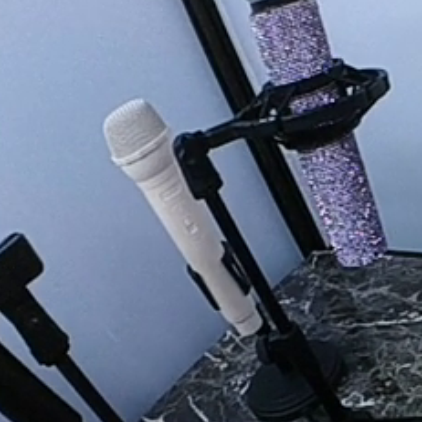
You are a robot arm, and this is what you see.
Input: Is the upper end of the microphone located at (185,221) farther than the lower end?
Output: No.
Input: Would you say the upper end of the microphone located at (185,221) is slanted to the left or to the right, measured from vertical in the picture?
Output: To the left.
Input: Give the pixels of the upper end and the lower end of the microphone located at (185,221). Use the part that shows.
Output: (119,106) and (256,332)
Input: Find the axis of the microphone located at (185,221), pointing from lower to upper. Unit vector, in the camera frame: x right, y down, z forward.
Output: [-0.46, -0.77, -0.43]
